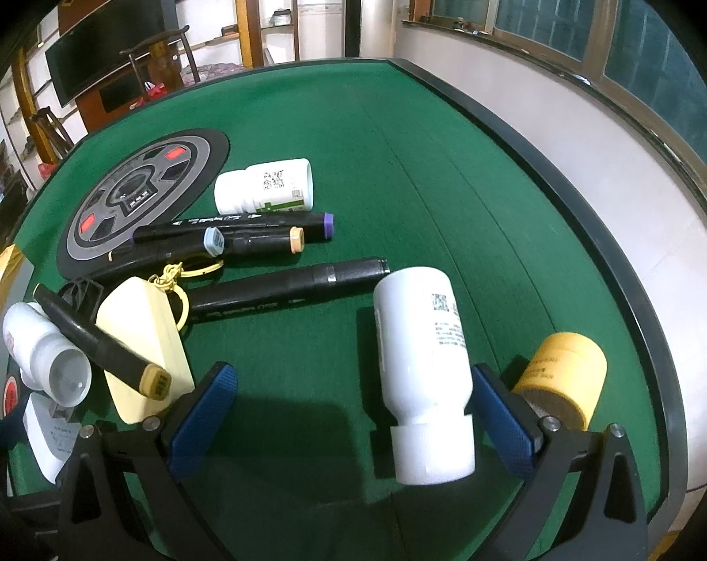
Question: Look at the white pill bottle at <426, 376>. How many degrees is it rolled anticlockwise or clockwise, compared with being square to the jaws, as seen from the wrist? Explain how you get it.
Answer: Ends: upper <409, 267>; lower <436, 483>
Axis, lower to upper (right, down, forward): [-0.06, -0.88, 0.47]
Fingers: [-0.01, -0.24, 0.97]
Result: anticlockwise by 5 degrees

